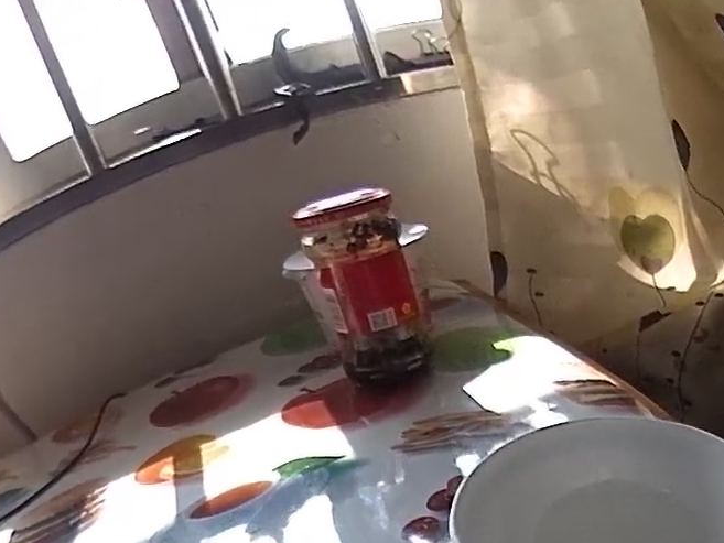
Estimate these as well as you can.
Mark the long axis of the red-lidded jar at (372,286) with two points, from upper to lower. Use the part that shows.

(341,193) and (402,380)

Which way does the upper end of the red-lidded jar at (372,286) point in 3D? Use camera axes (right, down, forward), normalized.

[-0.28, -0.93, -0.22]

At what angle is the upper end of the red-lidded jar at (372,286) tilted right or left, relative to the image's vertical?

18 degrees left

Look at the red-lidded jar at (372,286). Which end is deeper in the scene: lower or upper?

lower

